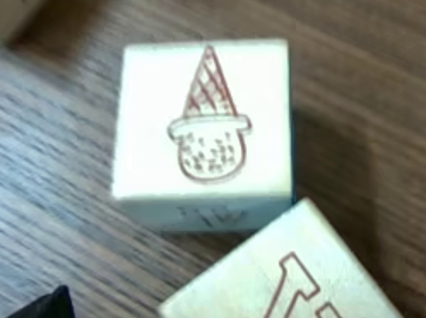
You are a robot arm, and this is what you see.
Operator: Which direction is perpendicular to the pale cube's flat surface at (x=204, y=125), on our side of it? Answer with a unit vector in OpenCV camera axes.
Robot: [-0.18, -0.27, -0.95]
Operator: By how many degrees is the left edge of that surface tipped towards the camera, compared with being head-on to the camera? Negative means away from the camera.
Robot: -12
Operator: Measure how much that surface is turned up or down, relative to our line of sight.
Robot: Up by 19°.
